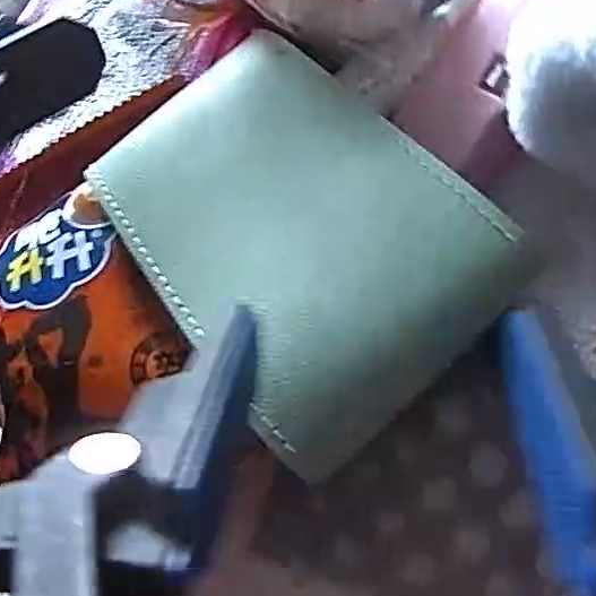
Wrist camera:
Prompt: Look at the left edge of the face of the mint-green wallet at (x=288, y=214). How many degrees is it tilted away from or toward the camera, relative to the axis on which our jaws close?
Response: 15 degrees away

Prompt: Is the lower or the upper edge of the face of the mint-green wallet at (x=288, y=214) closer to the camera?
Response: lower

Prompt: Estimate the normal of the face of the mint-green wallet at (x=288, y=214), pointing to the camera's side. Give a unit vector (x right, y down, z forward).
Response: x=-0.36, y=-0.38, z=-0.85

